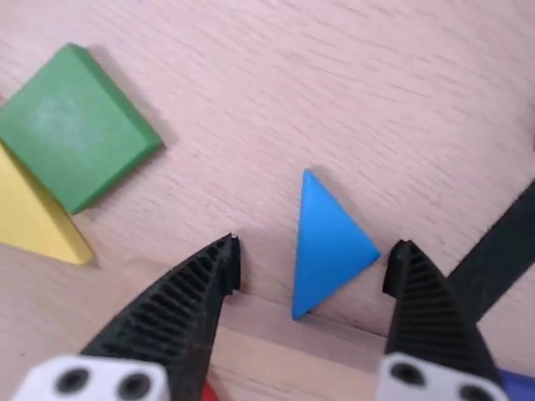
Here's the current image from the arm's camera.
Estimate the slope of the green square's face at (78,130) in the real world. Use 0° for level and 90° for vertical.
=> 1 degree
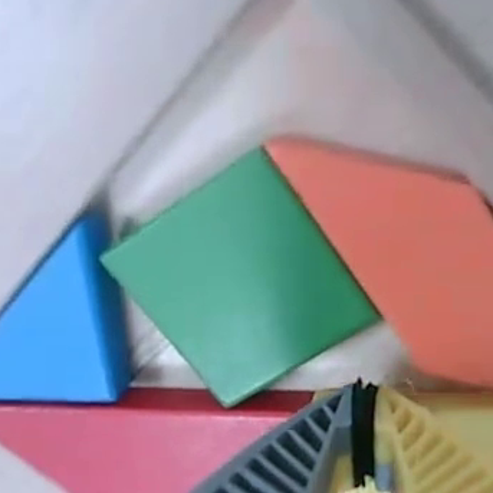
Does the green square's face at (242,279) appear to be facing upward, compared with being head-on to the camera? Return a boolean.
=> False
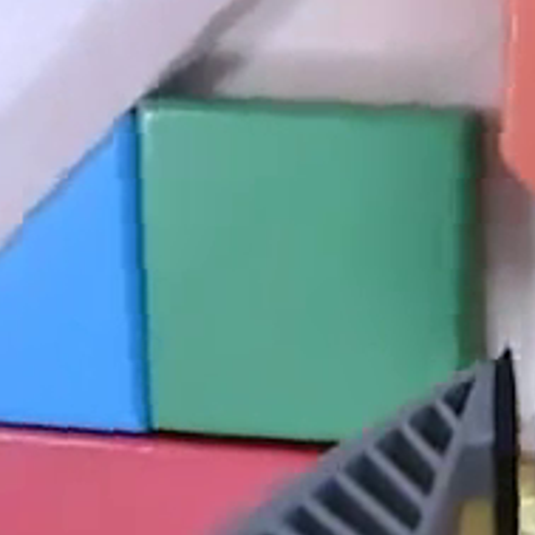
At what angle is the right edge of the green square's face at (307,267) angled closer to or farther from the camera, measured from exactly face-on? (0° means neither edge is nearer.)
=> 20 degrees closer
